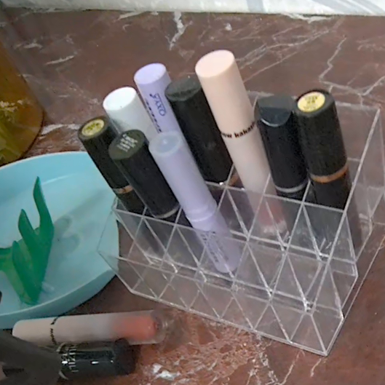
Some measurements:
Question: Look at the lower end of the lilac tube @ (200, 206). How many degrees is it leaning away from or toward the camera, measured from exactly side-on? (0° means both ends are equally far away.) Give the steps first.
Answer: Ends: lower (234, 272); upper (162, 133)
Axis, upper to lower (right, down, forward): [0.41, 0.78, 0.47]
Result: 30 deg away from the camera

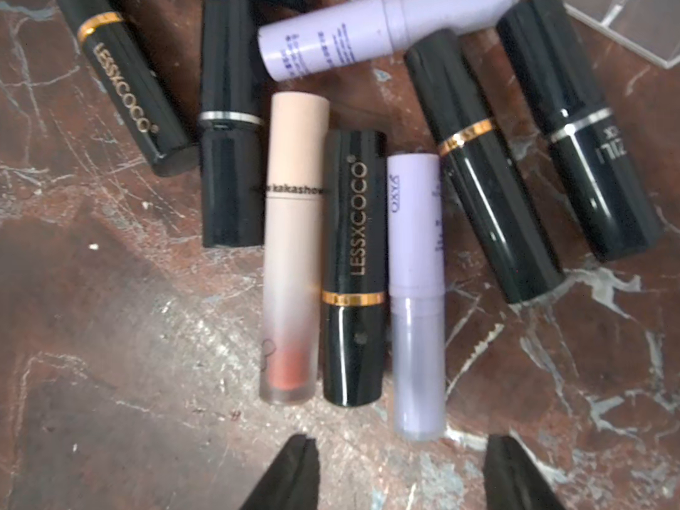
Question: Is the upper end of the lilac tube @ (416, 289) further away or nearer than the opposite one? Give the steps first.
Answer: Ends: upper (408, 153); lower (424, 440)
Axis, lower to upper (right, down, forward): [-0.07, -0.99, -0.10]
Result: Nearer

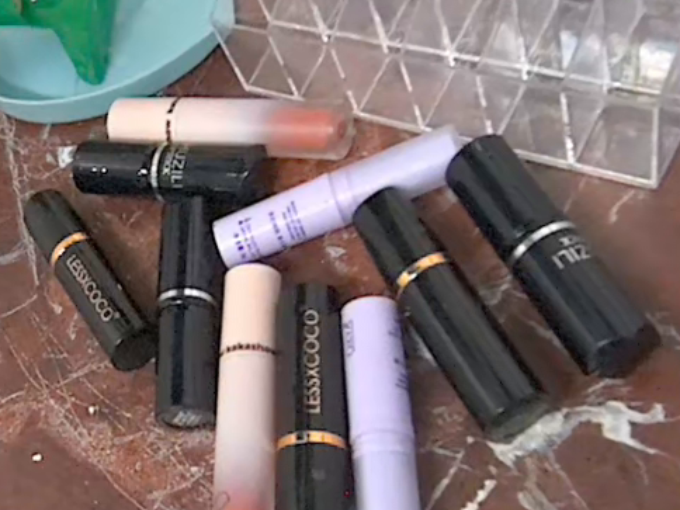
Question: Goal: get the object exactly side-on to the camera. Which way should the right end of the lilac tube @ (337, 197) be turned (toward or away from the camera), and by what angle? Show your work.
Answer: Ends: right (464, 139); left (220, 251)
Axis, left to right (right, down, forward): [0.92, -0.38, -0.05]
Result: Turn it 2 deg away from the camera

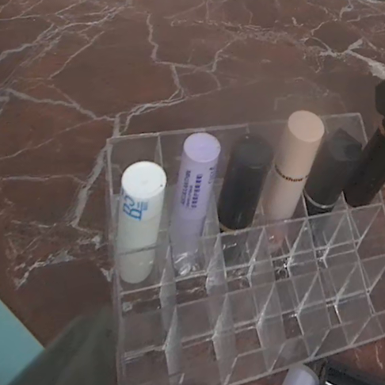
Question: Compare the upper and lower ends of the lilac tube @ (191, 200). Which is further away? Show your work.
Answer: Ends: upper (203, 132); lower (179, 274)
Axis, lower to upper (right, down, forward): [0.11, -0.67, -0.74]
Result: The lower end

